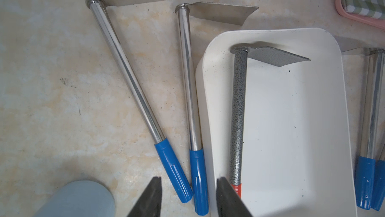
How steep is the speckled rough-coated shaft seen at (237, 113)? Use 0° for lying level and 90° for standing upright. 3 deg
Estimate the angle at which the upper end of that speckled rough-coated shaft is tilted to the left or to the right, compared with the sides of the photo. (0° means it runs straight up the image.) right by 3 deg
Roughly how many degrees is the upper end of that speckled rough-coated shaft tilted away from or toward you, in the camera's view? toward by 8 deg
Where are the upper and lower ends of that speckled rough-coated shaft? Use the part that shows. (241, 47) and (233, 184)
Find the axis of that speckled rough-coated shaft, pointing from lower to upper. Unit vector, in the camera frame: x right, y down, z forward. [0.06, -0.99, -0.11]
